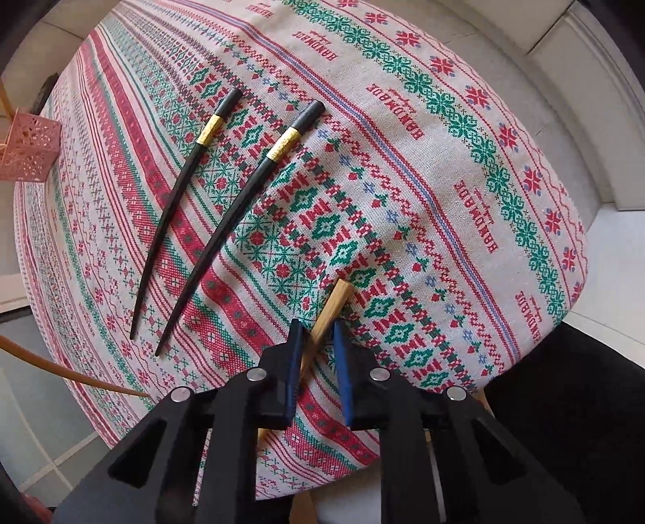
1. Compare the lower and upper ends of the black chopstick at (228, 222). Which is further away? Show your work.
Ends: upper (320, 102); lower (157, 356)
Axis, lower to upper (right, down, forward): [0.62, -0.77, -0.18]
Result: Lower.
